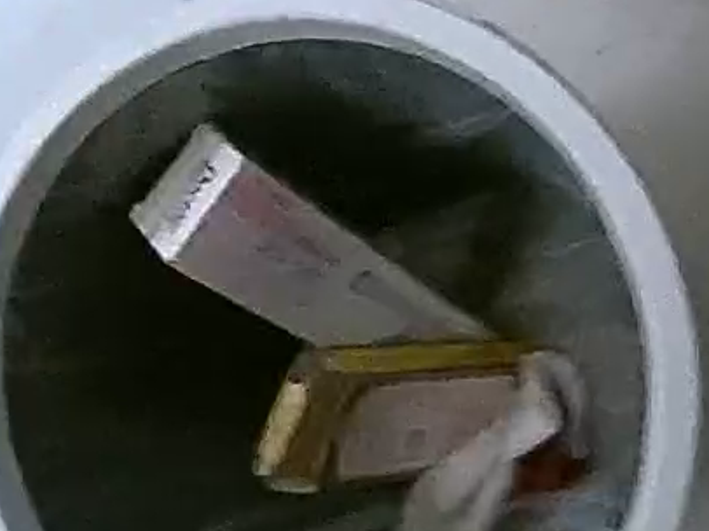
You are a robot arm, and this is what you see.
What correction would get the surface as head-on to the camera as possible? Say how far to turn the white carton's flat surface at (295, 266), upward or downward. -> turn it upward by 37 deg
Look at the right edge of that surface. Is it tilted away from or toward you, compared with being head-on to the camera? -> away from me
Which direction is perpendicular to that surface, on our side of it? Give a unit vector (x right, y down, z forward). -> (0.34, 0.58, -0.74)
